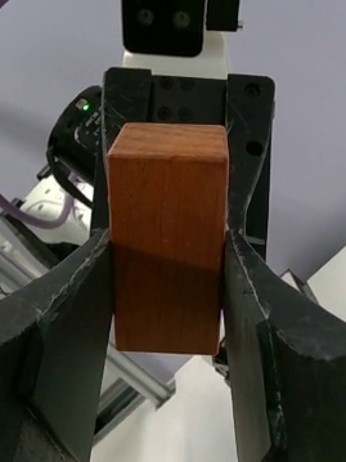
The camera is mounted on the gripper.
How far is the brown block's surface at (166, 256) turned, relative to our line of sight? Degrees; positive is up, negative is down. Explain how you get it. Normal (right, down, forward): [-0.05, 0.39, -0.92]
Result: -26
